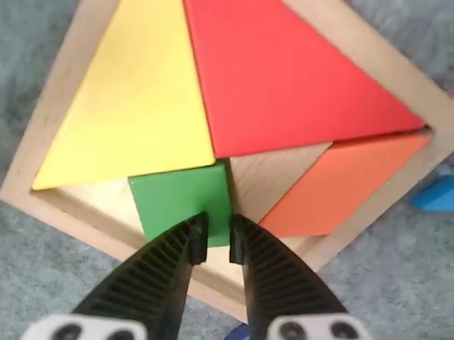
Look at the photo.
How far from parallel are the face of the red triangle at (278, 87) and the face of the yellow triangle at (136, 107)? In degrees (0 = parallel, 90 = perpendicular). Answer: 2°
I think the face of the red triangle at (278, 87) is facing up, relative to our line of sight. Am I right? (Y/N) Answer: N
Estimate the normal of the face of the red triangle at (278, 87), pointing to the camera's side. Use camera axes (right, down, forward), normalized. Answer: (-0.08, 0.45, -0.89)
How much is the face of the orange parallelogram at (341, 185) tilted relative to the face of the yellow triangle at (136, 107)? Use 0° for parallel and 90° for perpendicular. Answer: 3°
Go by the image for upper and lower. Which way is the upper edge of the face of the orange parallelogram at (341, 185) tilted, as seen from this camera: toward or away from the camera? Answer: toward
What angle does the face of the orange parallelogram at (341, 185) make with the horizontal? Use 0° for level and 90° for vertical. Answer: 4°
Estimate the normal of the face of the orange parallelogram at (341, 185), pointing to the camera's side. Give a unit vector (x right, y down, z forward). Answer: (-0.08, 0.46, -0.88)
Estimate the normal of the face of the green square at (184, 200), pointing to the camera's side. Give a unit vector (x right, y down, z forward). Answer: (-0.07, 0.43, -0.90)
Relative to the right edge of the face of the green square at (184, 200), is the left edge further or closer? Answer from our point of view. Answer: further
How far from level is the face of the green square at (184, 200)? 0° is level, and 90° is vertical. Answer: 4°
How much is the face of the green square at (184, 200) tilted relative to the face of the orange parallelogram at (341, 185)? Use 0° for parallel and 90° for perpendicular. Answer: 2°
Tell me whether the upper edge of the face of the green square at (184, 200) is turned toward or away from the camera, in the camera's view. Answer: toward
